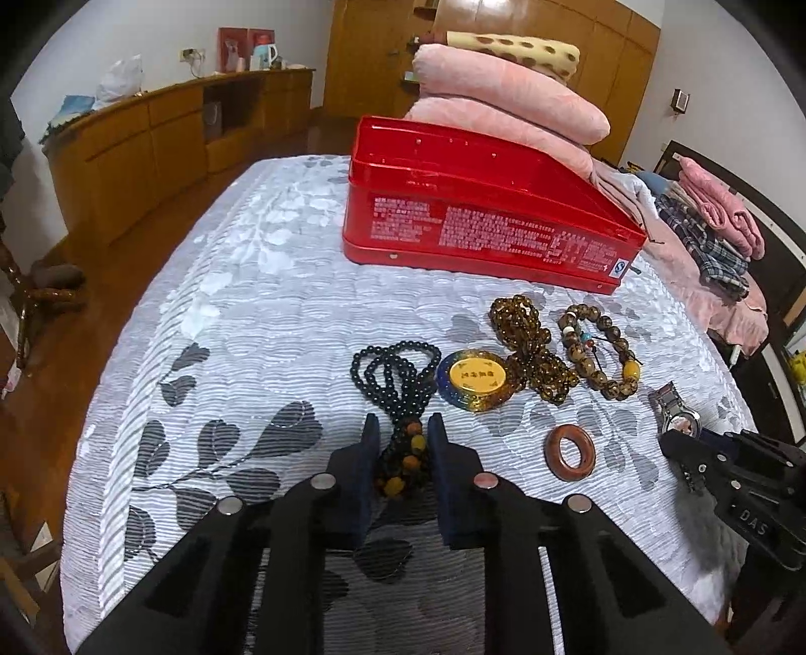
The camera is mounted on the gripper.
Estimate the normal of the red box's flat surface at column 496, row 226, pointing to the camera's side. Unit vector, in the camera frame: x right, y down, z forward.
[0.08, 0.72, -0.68]
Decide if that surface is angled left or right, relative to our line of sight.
right
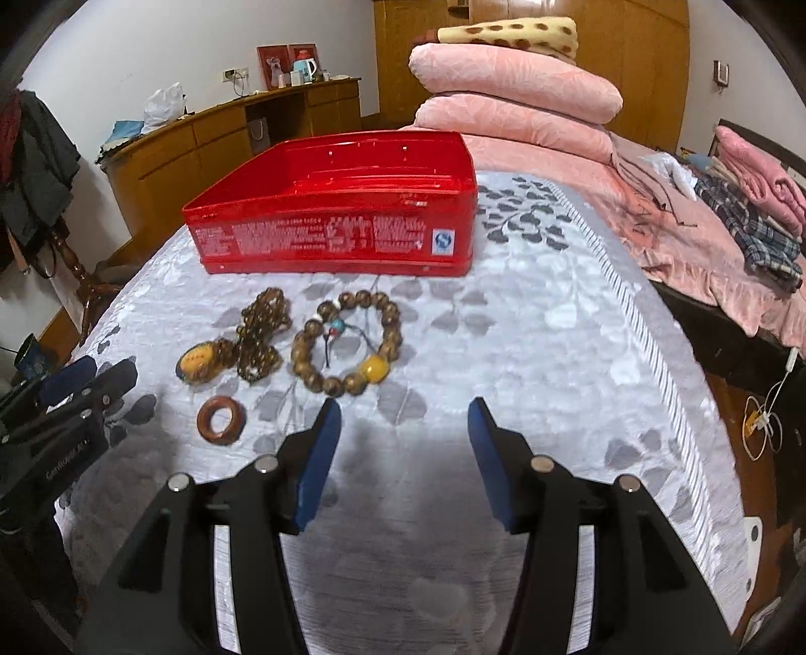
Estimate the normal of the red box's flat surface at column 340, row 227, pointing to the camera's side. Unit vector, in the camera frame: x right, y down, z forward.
[-0.11, 0.71, -0.69]
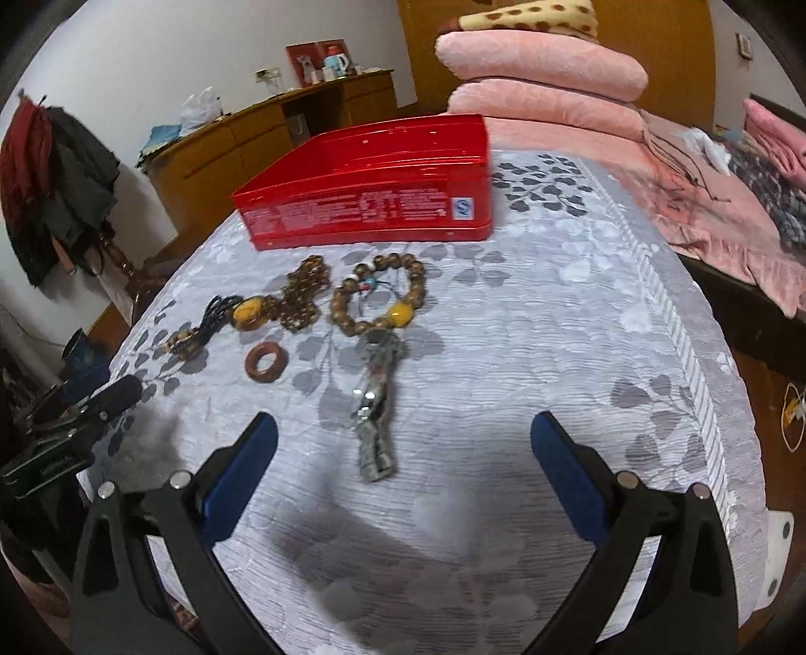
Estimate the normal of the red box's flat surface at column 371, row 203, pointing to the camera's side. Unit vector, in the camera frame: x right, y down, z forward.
[-0.21, 0.74, -0.64]
